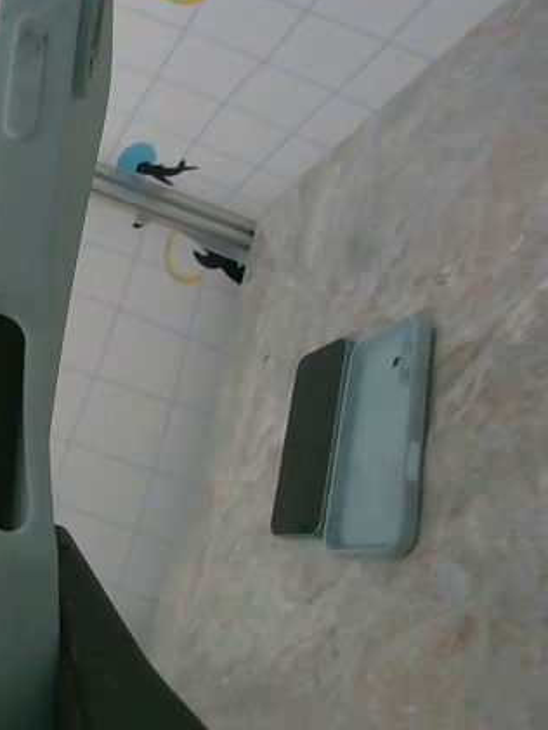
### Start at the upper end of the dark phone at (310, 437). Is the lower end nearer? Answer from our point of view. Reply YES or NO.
YES

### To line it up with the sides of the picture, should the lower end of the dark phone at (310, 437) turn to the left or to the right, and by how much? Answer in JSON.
{"turn": "right", "degrees": 10}

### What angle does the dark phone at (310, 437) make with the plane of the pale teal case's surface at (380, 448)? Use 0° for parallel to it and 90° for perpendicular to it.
1°.

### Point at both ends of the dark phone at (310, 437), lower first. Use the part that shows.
(291, 539) and (328, 337)

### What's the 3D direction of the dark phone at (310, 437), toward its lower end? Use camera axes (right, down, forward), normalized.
x=-0.19, y=0.92, z=-0.34

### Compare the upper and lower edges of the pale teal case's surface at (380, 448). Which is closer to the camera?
Lower.

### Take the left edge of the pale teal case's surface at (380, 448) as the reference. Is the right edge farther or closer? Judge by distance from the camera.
Closer.

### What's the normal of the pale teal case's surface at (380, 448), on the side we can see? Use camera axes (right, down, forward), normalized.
x=-0.87, y=-0.32, z=-0.36

